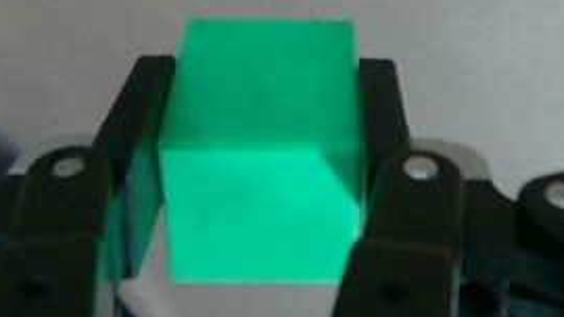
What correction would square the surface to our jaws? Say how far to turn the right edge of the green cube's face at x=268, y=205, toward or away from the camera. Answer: Turn it away from the camera by 2°.
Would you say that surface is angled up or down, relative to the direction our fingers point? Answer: Down.
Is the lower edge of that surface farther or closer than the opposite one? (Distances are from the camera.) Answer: Farther.
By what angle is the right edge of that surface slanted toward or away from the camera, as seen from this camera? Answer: Toward by 6°.
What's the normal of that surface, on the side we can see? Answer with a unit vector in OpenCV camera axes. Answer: x=-0.07, y=0.65, z=-0.76
